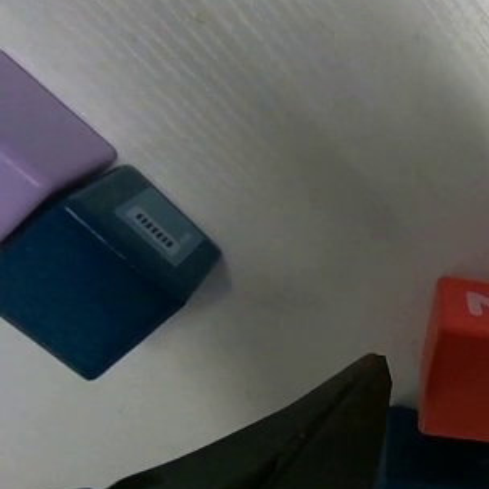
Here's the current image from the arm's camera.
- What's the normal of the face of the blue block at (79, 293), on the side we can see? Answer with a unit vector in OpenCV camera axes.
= x=-0.19, y=0.34, z=-0.92
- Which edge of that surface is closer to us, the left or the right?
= Right.
